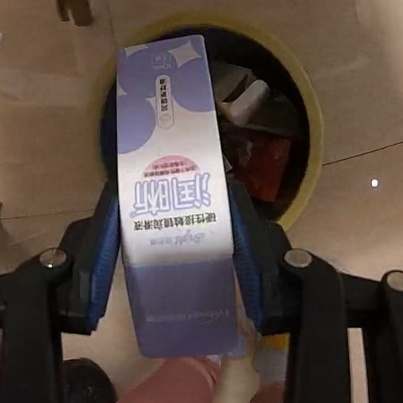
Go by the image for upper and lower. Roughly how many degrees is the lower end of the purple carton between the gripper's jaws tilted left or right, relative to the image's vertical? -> Right by 5°
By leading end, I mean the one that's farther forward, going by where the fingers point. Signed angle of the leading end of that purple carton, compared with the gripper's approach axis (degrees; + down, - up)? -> -52
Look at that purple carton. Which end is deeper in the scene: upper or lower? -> Upper
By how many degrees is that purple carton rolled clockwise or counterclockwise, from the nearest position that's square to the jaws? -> Counterclockwise by 6°
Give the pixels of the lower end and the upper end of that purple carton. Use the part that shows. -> x=184, y=356 and x=157, y=38
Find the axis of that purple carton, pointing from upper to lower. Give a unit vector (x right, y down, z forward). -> (0.11, 0.99, -0.11)
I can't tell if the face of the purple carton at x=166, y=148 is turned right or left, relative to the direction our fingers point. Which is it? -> Left
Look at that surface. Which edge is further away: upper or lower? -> Upper
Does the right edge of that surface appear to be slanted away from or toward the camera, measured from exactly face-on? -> Toward
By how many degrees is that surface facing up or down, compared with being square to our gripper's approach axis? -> Up by 41°
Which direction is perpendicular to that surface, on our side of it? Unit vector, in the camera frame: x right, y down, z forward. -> (-0.07, -0.16, -0.98)
